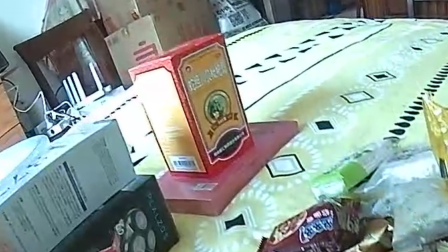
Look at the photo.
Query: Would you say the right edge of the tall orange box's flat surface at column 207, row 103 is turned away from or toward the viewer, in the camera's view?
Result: away
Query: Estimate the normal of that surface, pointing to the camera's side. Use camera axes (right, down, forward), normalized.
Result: [0.69, 0.01, -0.73]
